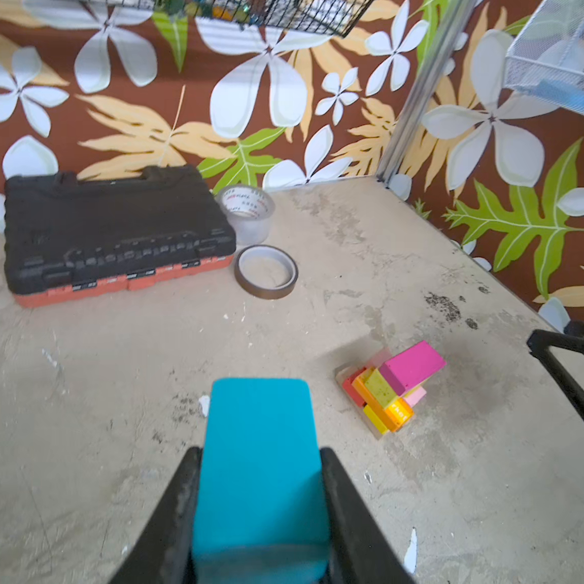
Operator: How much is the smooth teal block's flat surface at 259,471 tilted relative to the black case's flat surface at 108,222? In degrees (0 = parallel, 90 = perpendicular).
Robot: 13°
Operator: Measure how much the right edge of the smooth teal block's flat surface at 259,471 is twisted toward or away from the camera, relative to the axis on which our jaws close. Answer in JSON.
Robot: {"direction": "away", "degrees": 1}
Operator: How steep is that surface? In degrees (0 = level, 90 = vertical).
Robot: 14°
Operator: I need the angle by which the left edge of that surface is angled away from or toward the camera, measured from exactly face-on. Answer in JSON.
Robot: {"direction": "toward", "degrees": 2}
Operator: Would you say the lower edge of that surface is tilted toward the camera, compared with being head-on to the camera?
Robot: yes
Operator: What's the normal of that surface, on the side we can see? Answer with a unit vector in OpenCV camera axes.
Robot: x=0.08, y=-0.81, z=-0.59
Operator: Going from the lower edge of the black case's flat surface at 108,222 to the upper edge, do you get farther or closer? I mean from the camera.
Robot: farther
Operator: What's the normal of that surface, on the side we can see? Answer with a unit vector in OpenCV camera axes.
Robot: x=0.24, y=-0.68, z=-0.69
